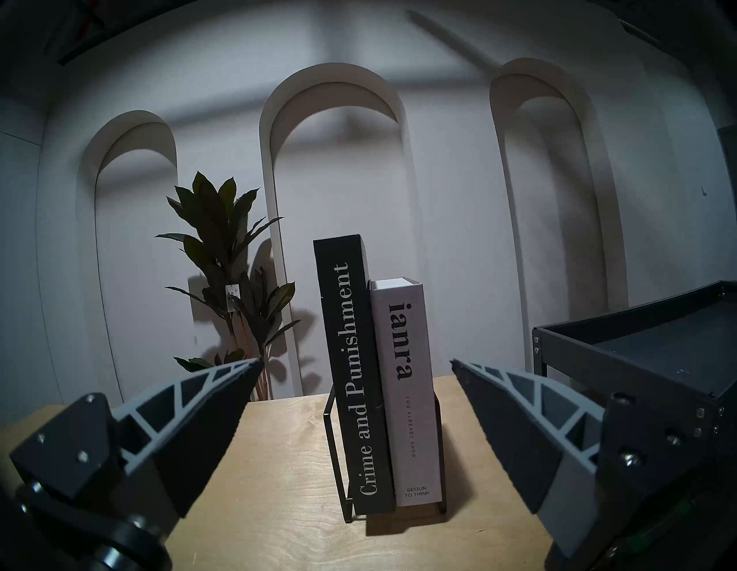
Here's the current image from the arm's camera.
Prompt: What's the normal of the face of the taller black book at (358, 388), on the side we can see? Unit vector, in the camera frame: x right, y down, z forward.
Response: x=-0.02, y=0.06, z=-1.00

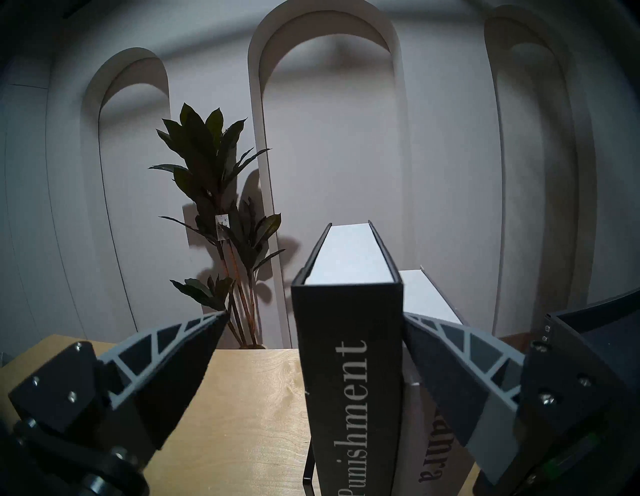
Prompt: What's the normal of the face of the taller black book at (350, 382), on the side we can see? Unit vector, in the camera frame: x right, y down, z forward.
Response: x=-0.10, y=0.25, z=-0.96

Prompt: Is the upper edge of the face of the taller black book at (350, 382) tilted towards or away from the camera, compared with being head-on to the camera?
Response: Towards.

